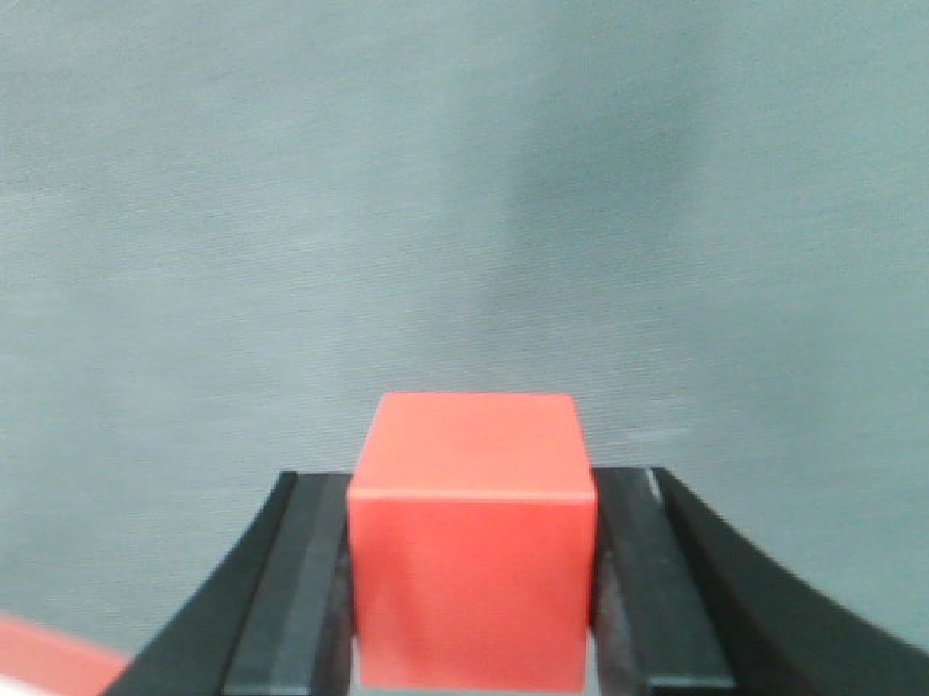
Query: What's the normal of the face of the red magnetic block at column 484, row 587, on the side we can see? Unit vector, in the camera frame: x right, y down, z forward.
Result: x=-0.03, y=0.43, z=-0.90
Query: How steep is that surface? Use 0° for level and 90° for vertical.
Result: 26°
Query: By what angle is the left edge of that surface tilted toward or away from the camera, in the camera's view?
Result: 0°
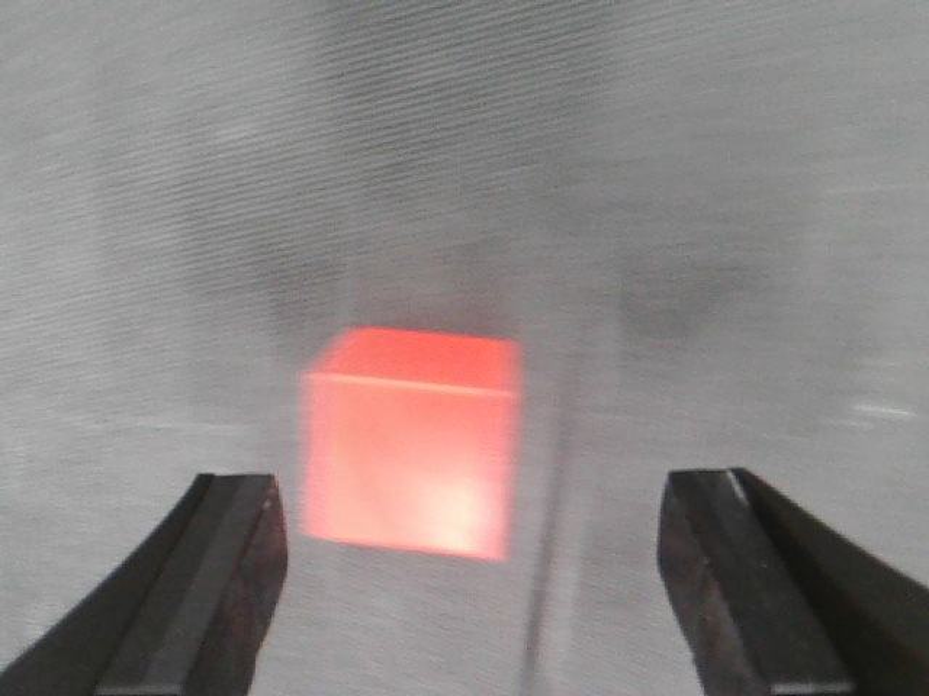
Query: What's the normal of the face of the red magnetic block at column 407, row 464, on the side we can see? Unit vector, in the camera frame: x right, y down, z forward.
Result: x=-0.08, y=0.23, z=-0.97
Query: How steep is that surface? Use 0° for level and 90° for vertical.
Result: 3°
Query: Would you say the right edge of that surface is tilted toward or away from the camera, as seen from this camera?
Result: toward
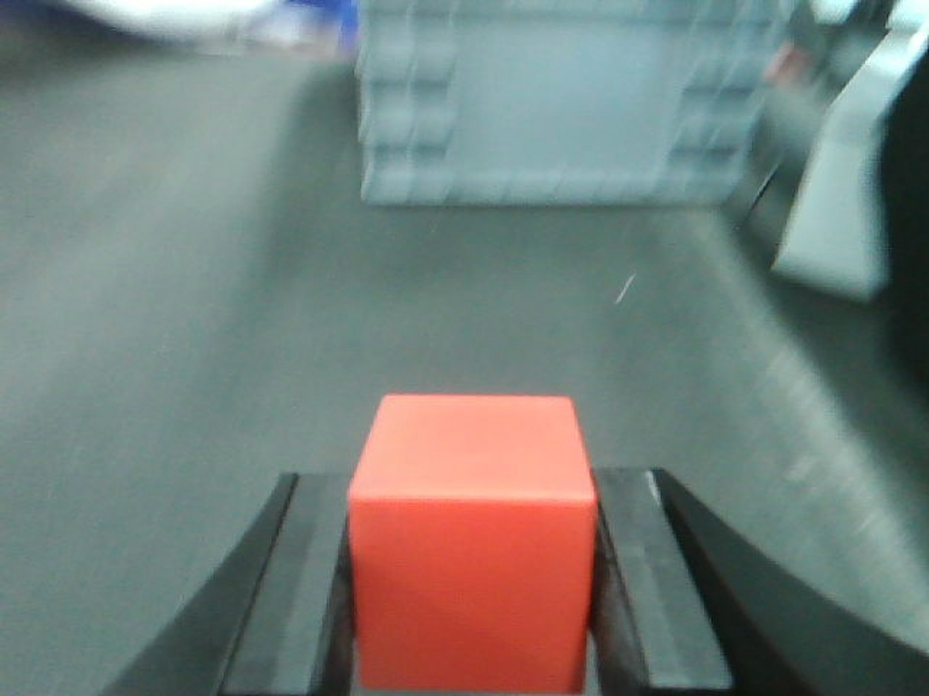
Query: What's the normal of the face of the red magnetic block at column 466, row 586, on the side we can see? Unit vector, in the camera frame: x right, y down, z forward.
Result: x=-0.03, y=0.33, z=-0.94
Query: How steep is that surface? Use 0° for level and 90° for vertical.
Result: 72°
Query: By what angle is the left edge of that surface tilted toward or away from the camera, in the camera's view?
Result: away by 2°
